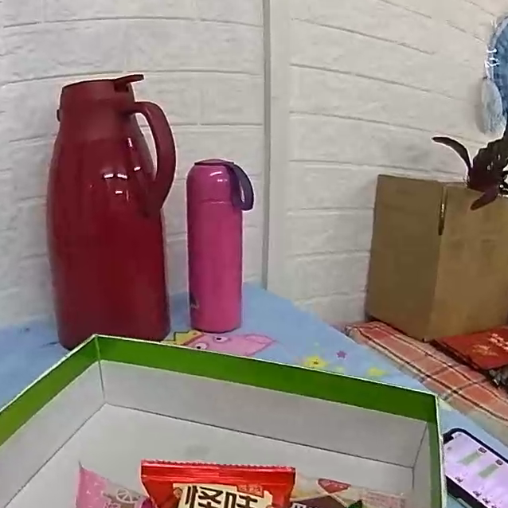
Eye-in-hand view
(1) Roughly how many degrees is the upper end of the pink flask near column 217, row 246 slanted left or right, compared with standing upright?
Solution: right by 3°
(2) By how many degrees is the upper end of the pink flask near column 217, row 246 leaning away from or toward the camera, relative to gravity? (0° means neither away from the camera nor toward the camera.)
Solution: toward by 1°
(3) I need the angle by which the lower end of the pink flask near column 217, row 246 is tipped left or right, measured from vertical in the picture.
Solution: left by 3°
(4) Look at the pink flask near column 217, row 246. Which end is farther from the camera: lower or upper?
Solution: lower
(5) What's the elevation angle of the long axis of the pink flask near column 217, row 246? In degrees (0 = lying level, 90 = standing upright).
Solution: 87°
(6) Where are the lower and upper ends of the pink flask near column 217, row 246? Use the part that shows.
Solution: column 213, row 332 and column 221, row 160
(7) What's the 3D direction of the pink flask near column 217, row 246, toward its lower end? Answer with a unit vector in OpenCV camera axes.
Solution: x=-0.08, y=0.96, z=0.28
